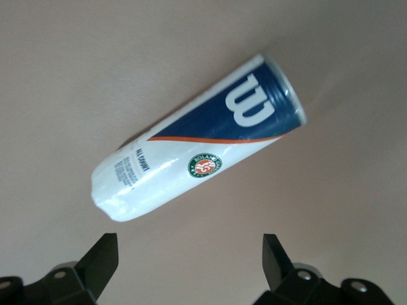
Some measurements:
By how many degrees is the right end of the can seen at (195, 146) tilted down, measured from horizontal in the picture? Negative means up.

-33

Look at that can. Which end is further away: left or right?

The left end.

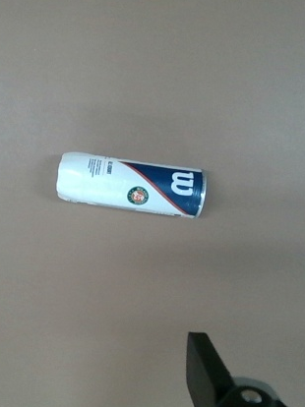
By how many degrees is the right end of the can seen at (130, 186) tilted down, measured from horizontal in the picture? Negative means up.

9

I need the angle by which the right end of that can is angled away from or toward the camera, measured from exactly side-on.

1 deg away from the camera.

